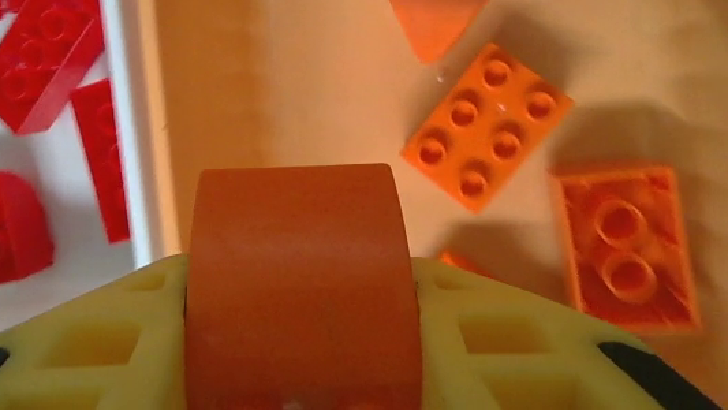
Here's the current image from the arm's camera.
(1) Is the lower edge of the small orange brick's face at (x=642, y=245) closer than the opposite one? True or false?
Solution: False.
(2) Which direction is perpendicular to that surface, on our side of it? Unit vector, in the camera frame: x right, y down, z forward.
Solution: [-0.20, 0.26, -0.94]
